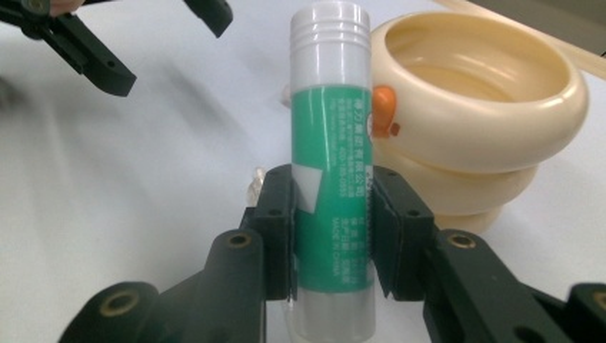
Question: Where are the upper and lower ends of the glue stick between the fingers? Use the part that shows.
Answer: [324, 1] and [335, 342]

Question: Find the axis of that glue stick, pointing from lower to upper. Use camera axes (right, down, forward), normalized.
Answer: x=-0.03, y=-1.00, z=0.04

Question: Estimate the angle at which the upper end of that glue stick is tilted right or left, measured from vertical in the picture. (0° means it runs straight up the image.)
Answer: 2 deg left.

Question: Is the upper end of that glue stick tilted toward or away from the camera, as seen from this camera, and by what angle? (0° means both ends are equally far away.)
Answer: 3 deg away.

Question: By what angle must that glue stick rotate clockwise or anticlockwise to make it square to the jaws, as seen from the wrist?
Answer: Turn it 2 deg clockwise.

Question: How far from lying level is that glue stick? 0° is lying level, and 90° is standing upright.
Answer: 38 deg.

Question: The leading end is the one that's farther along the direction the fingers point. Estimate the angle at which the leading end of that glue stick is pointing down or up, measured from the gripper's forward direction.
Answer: 70 deg up.

